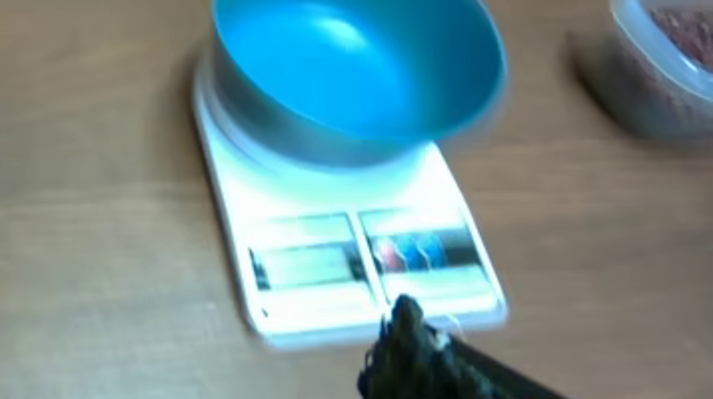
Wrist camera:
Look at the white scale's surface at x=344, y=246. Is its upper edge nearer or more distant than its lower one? more distant
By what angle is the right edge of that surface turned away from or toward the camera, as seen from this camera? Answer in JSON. {"direction": "away", "degrees": 27}
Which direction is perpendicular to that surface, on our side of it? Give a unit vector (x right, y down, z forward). [0.44, -0.38, -0.81]
